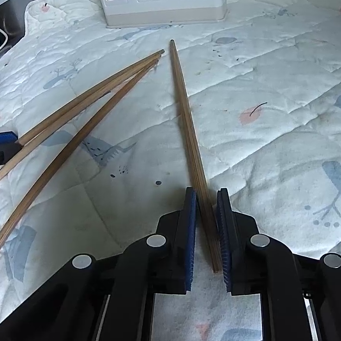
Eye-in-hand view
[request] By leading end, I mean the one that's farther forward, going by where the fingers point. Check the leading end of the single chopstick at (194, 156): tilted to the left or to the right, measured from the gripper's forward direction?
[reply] to the left
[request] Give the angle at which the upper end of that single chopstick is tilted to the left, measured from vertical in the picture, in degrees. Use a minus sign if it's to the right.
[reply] 12
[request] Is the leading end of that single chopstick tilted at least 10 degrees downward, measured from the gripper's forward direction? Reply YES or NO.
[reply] NO
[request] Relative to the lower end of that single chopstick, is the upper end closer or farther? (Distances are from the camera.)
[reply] farther
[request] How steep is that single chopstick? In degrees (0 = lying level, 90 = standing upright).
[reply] 1 degree
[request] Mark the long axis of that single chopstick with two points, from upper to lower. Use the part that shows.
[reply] (170, 40) and (220, 271)
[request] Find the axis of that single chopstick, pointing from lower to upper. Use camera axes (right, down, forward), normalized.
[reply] [-0.10, -0.80, 0.59]
